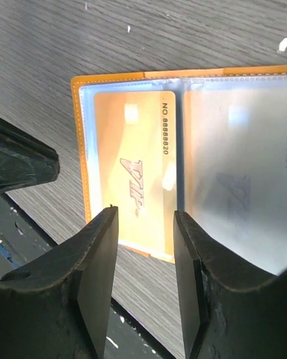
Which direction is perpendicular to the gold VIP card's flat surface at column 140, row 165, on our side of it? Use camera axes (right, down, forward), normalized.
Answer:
[-0.63, 0.24, -0.74]
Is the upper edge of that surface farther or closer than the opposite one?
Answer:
Closer.
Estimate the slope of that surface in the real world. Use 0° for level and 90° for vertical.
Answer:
1 deg.
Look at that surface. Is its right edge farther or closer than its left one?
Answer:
Closer.
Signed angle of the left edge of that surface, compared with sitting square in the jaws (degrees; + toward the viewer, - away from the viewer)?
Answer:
-38
